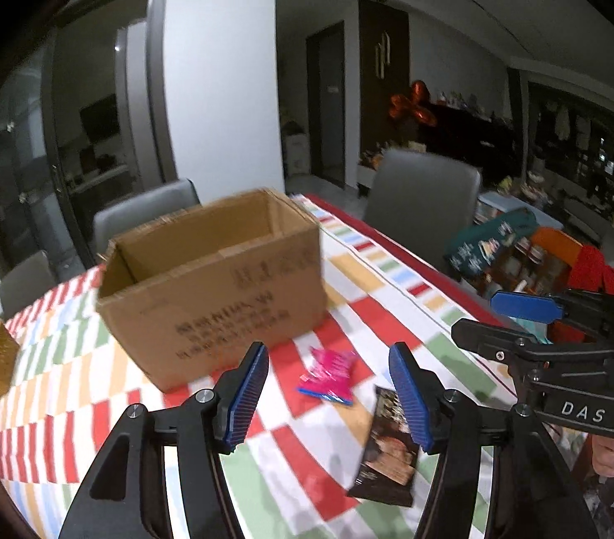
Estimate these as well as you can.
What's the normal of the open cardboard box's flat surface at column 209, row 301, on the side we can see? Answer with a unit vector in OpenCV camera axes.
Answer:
(0.46, 0.52, -0.72)
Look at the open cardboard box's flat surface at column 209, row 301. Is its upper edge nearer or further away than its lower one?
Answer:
nearer
